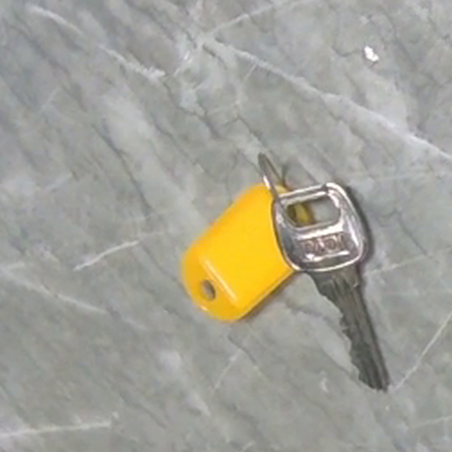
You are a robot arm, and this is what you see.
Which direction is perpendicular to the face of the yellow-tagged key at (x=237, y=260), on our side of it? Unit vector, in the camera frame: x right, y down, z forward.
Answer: x=-0.71, y=0.20, z=-0.67
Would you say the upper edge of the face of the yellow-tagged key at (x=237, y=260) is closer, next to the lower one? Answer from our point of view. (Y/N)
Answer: Y
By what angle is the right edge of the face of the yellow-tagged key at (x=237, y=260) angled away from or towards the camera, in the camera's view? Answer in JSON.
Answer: {"direction": "towards", "degrees": 46}
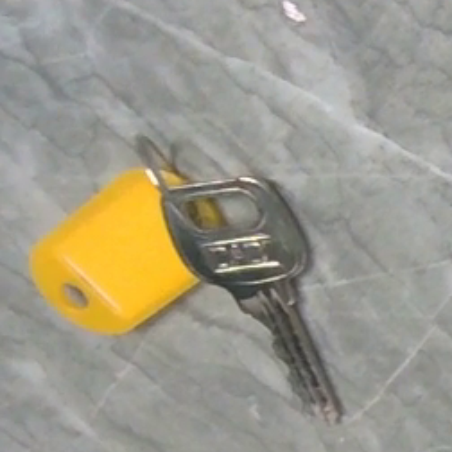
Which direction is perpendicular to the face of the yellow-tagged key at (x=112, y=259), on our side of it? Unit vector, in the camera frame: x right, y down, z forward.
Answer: x=-0.63, y=0.33, z=-0.71
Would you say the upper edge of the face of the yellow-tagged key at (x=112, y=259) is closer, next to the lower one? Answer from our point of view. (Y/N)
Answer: Y
